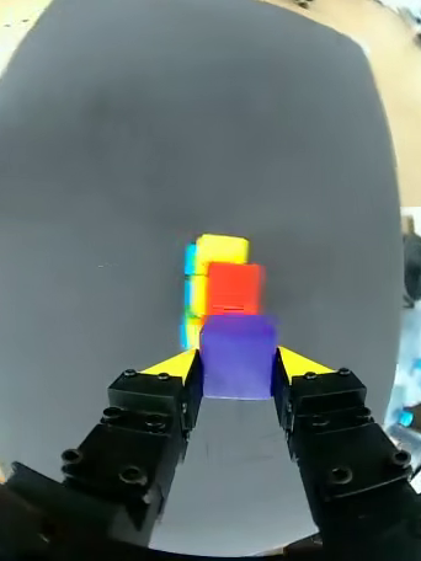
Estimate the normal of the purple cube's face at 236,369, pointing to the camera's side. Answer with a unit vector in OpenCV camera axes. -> x=-0.13, y=0.29, z=-0.95
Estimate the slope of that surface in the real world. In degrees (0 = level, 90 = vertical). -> 24 degrees
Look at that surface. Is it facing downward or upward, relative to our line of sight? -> down
